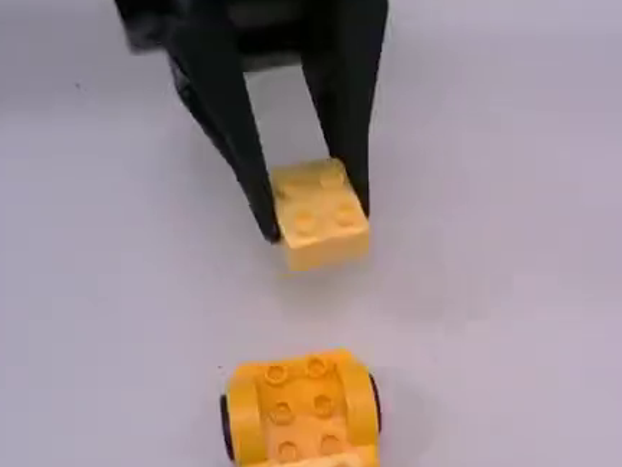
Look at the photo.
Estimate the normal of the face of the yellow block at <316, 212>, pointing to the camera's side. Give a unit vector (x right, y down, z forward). [0.01, -0.59, -0.80]
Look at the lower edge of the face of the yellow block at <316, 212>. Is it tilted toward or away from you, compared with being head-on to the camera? Toward me
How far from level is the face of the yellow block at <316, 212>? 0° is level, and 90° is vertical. 2 degrees
